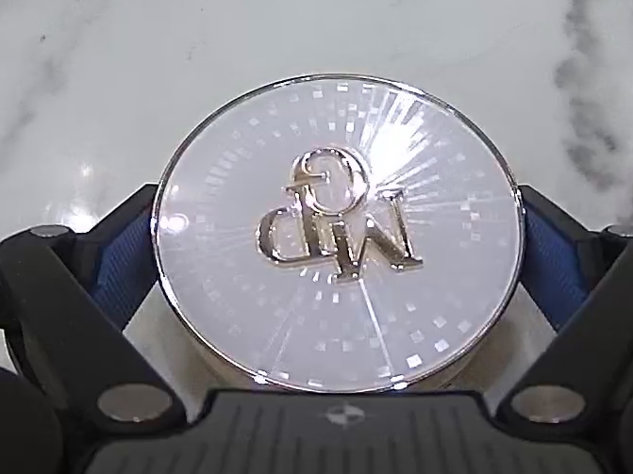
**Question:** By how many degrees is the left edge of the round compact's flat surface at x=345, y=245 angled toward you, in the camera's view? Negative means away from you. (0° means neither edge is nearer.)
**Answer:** 0

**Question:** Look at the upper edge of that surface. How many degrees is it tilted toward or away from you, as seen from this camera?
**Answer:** 23° away

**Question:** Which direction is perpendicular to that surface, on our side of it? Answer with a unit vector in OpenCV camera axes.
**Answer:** x=-0.03, y=-0.41, z=-0.91

